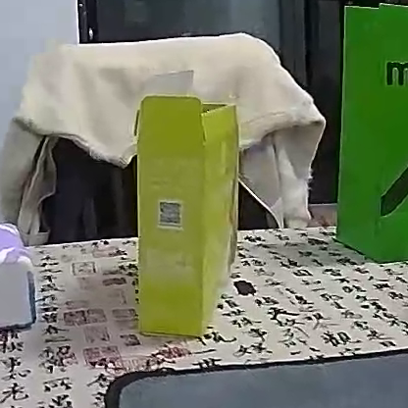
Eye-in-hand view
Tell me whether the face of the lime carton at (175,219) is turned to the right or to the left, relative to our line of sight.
To the left.
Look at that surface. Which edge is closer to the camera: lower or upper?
The upper edge.
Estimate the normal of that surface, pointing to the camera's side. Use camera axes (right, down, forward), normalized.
[-0.18, 0.20, -0.96]
